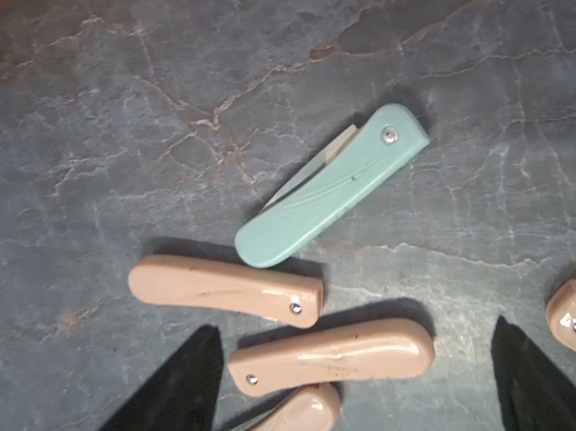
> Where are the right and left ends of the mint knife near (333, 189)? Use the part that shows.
(416, 118) and (245, 264)
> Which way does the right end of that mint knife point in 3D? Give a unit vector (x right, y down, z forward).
[0.67, -0.54, -0.51]
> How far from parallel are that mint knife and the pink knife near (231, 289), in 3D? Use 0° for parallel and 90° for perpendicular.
43 degrees.
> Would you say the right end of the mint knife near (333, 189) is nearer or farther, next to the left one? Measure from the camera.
Nearer.
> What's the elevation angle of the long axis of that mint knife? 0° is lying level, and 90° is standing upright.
0 degrees.
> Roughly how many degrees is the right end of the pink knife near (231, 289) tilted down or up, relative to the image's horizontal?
Down by 10 degrees.
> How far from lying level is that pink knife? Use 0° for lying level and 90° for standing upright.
1 degree.
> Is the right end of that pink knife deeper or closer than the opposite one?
Closer.
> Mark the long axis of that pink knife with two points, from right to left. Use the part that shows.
(323, 305) and (130, 271)
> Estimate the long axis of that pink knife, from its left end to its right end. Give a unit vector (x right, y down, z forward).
[0.93, 0.13, -0.33]
